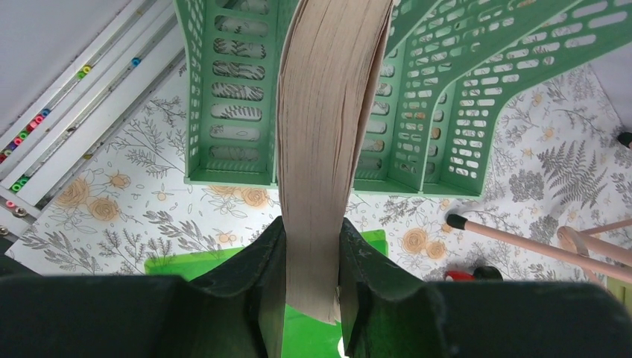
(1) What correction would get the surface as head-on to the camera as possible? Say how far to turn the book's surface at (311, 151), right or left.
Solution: turn it 3 degrees right
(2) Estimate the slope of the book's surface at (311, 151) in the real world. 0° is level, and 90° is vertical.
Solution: 17 degrees
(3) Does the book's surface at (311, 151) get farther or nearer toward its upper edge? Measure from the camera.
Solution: nearer
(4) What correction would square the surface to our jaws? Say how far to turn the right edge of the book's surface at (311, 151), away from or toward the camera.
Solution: turn it 2 degrees away from the camera
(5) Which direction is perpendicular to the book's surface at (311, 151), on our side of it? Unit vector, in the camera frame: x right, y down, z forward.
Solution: [-0.04, 0.34, -0.94]
